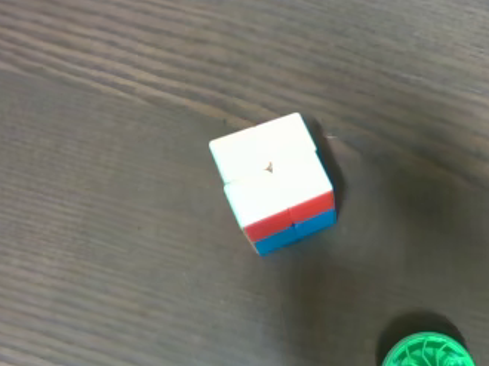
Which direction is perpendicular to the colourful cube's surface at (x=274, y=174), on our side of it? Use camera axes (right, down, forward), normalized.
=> [-0.15, -0.41, -0.90]
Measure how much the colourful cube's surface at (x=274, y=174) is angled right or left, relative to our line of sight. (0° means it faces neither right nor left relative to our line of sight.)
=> left by 6 degrees
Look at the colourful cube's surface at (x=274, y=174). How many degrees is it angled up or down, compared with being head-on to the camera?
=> up by 25 degrees
